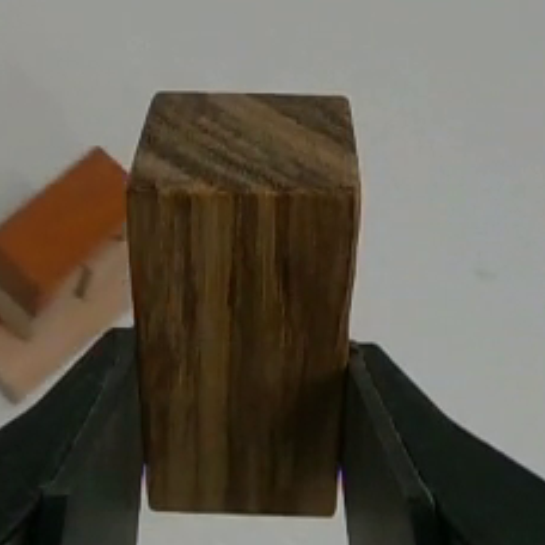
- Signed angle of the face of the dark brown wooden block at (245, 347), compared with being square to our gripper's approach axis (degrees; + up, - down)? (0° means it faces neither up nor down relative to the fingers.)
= 18
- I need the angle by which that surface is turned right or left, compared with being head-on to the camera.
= 2° right
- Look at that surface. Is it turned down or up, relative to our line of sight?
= down
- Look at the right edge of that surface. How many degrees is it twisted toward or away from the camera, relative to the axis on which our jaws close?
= 1° away from the camera
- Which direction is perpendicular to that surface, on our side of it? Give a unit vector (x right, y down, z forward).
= x=0.05, y=0.56, z=-0.83
